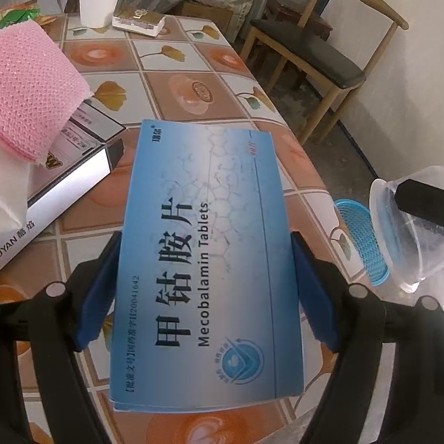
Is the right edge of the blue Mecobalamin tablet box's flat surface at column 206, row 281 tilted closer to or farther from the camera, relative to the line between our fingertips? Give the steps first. Normal (right, down, forward): [0.22, -0.44, -0.87]
Line between the fingertips: [1.00, 0.00, 0.09]
Result: Farther from the camera.
